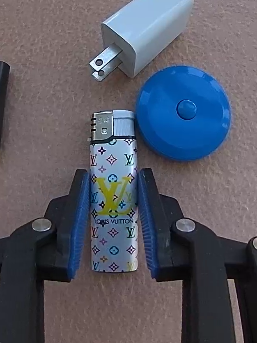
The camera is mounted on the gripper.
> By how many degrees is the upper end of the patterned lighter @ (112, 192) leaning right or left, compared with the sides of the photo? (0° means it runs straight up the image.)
2 degrees left
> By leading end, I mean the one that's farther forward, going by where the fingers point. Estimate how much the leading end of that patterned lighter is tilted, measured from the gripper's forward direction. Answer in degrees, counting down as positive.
-61
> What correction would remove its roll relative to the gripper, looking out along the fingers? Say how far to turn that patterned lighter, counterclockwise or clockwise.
turn it 3 degrees clockwise
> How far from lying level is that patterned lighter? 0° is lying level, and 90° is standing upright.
2 degrees
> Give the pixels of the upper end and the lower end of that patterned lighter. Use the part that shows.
(109, 110) and (116, 272)
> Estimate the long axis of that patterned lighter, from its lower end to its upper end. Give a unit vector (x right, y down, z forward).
(-0.05, -1.00, 0.01)
